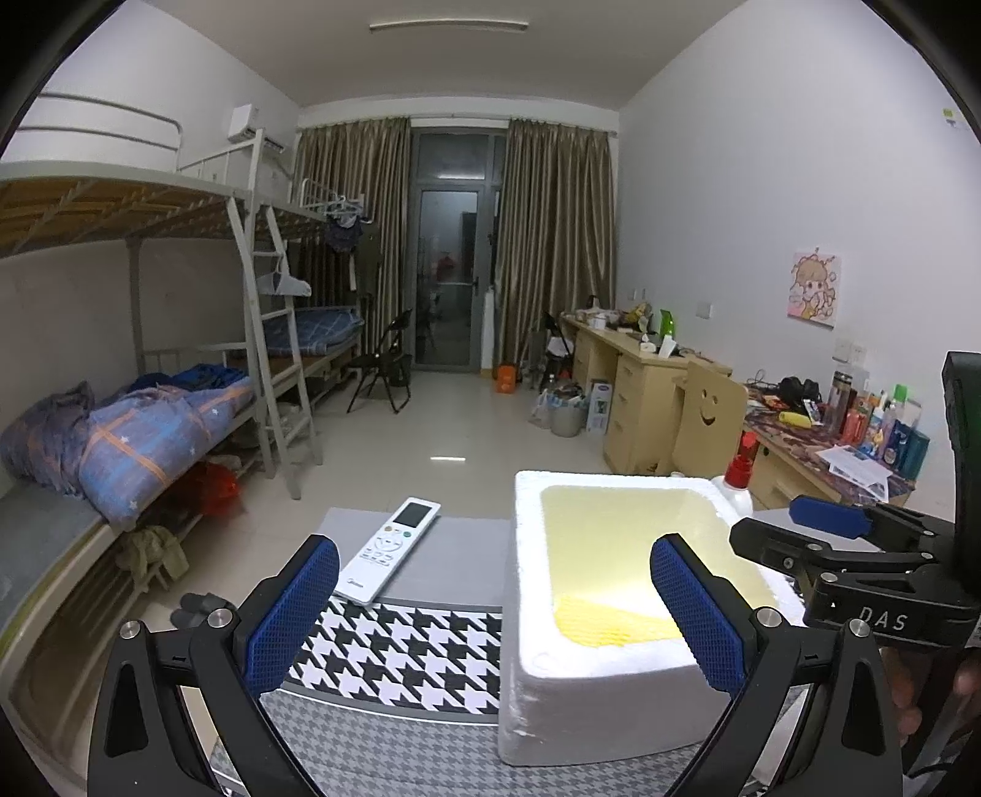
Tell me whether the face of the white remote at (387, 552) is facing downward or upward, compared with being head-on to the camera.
Upward
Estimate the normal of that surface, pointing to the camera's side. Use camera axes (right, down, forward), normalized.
x=0.07, y=-0.94, z=-0.32
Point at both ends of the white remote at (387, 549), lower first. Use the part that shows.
(345, 602) and (429, 496)
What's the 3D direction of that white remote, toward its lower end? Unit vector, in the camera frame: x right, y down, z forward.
x=-0.28, y=0.29, z=-0.92
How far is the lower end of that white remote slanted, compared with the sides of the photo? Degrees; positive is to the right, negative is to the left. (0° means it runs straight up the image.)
-39
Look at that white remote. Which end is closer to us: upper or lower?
The lower end
